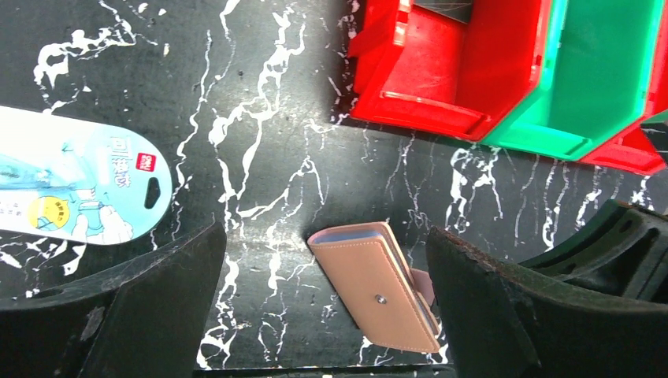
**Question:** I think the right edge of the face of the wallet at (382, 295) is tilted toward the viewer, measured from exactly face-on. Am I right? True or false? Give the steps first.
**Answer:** Normal (right, down, forward): [-0.56, 0.52, -0.65]
Result: True

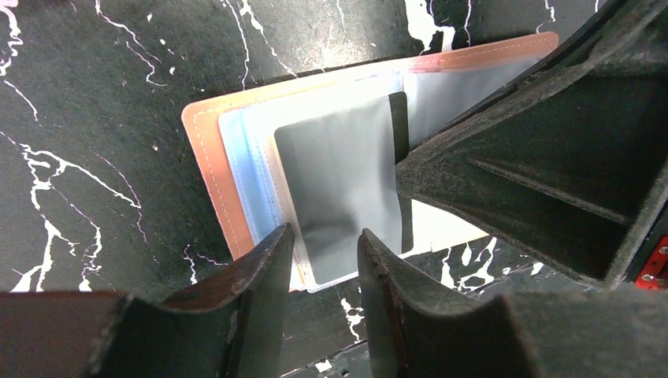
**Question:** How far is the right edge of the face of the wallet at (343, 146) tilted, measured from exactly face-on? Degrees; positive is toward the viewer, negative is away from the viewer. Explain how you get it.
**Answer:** Normal (right, down, forward): [0.32, 0.41, -0.85]
Result: -21

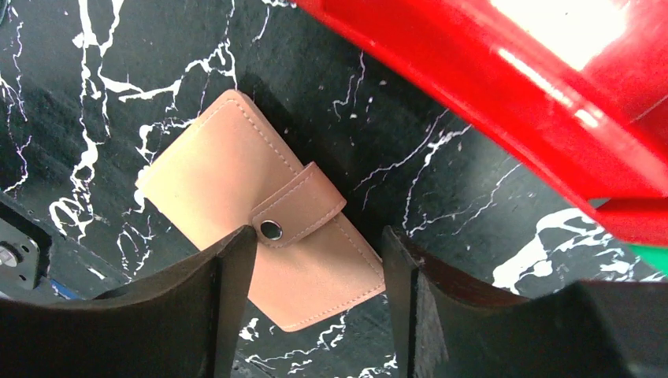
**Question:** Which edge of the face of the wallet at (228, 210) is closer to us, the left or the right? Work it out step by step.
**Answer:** Normal (right, down, forward): [-0.20, 0.45, -0.87]
Result: The right edge

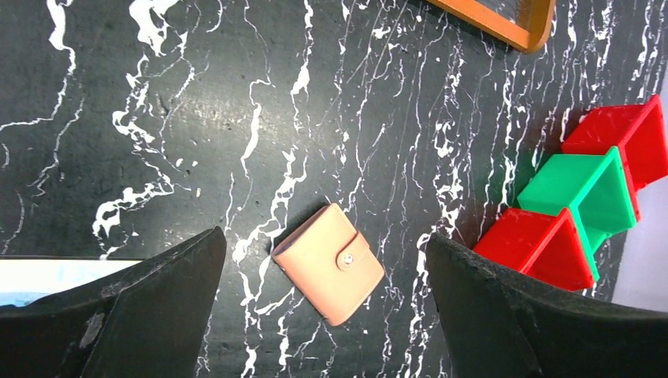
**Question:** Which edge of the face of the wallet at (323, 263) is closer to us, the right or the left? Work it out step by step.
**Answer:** Normal (right, down, forward): [0.53, 0.09, -0.85]
Result: The left edge

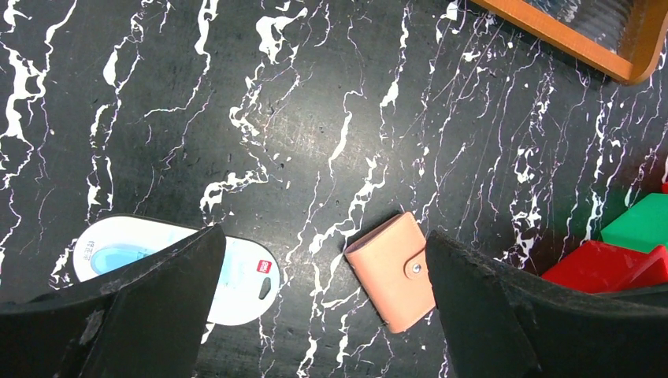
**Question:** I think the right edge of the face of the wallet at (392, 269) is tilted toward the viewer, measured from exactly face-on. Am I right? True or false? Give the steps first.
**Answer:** Normal (right, down, forward): [0.35, 0.08, -0.93]
Result: False

